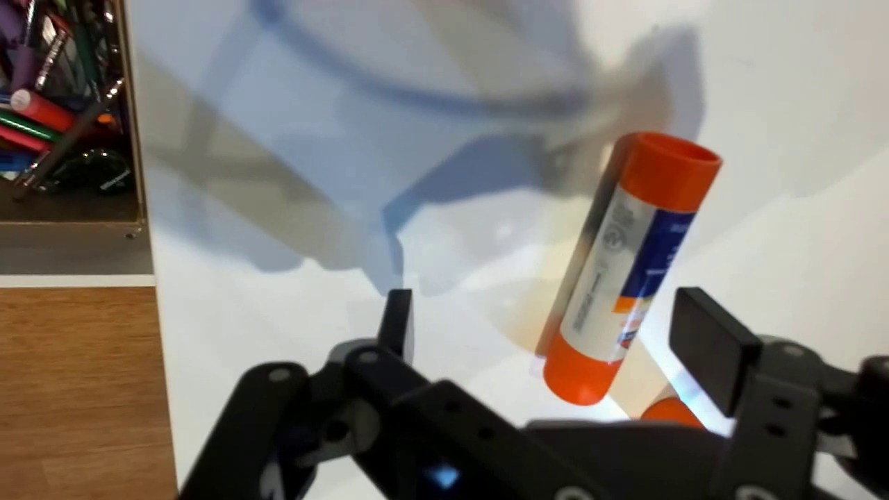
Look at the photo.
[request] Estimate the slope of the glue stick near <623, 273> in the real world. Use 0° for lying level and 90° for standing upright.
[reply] 3°
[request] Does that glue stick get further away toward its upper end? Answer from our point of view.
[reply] No
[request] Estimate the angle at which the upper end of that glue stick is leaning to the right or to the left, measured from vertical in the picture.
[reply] 24° right
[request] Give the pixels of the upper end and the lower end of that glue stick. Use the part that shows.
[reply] <683, 139> and <565, 400>
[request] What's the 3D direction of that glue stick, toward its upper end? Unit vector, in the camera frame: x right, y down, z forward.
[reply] [0.18, -0.84, -0.52]
